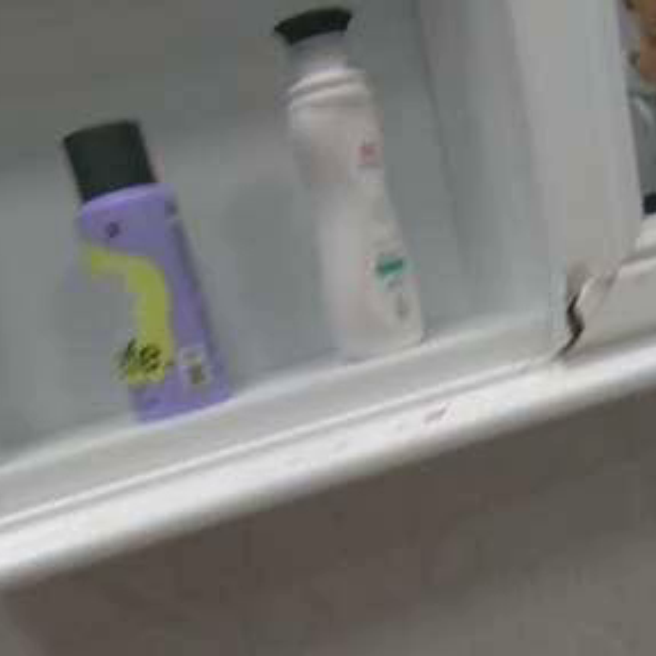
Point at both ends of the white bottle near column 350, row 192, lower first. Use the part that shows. column 383, row 354 and column 311, row 9
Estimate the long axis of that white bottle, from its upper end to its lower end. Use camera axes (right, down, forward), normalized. (0.22, 0.97, 0.03)
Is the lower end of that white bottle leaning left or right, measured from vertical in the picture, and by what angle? Right by 12 degrees.
